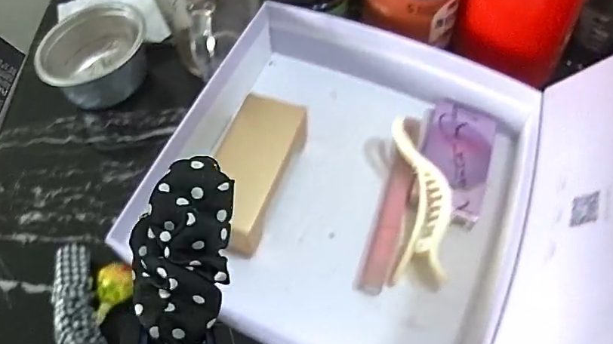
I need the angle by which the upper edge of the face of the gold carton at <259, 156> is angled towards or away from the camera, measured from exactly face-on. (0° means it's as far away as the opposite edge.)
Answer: 32 degrees away
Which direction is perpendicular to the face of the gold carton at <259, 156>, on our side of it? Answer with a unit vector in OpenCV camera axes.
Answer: (-0.01, -0.51, -0.86)
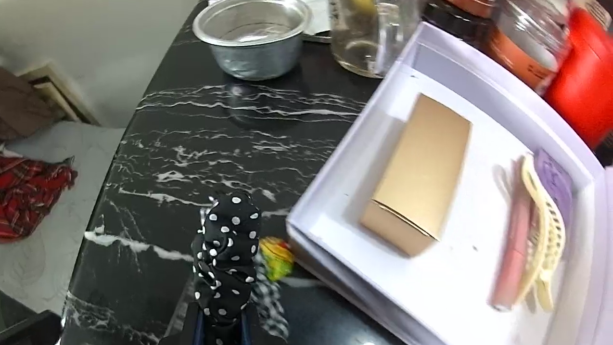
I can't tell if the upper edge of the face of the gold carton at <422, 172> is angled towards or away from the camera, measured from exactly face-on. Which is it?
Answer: away
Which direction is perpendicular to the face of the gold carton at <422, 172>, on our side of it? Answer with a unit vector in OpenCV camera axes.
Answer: (0.02, -0.51, -0.86)
